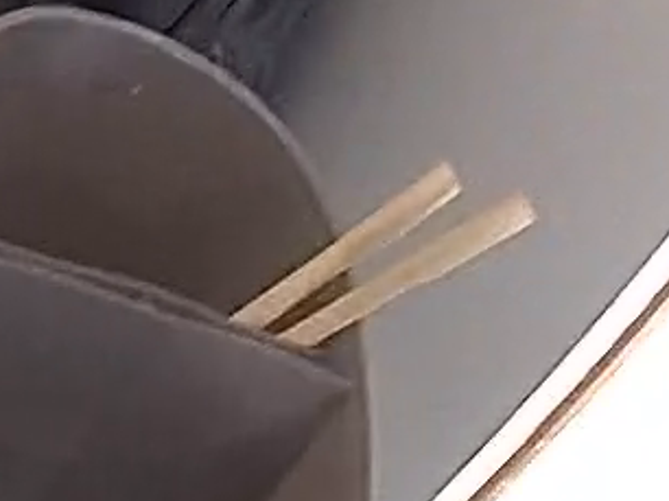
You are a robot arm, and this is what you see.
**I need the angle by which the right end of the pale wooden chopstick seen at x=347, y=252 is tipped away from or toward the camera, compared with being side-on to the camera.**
5 degrees away from the camera

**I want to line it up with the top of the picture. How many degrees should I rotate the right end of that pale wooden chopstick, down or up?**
Turn it 35 degrees down

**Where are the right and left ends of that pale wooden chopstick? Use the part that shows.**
x=456, y=174 and x=237, y=328

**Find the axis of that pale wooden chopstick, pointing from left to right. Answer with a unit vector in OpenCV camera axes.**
(0.83, -0.56, 0.08)

